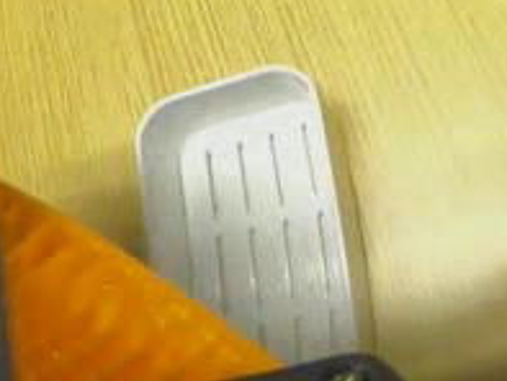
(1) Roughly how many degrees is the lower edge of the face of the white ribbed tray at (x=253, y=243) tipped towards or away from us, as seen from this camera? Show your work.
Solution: Normal (right, down, forward): x=-0.29, y=-0.10, z=-0.95
Result: Towards us by 2°
